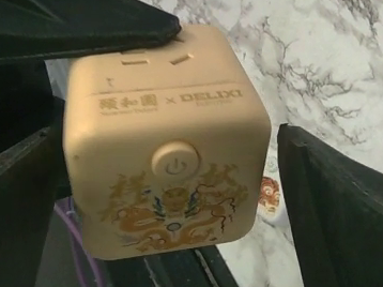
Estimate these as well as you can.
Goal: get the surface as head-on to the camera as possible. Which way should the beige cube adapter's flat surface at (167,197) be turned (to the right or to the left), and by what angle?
Turn it 12 degrees to the left.

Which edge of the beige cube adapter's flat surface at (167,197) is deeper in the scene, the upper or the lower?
The lower edge.

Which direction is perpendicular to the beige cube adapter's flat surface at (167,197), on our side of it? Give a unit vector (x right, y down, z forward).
x=0.18, y=0.63, z=-0.76

